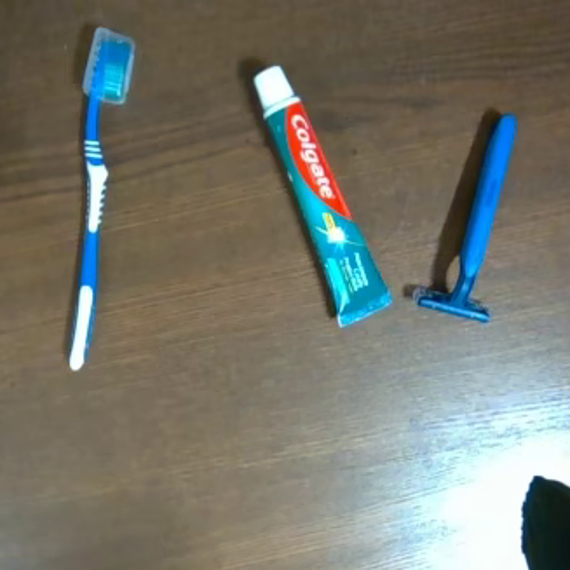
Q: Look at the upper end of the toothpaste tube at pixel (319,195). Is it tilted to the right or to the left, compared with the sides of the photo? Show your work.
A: Ends: upper (267,68); lower (368,316)
Result: left
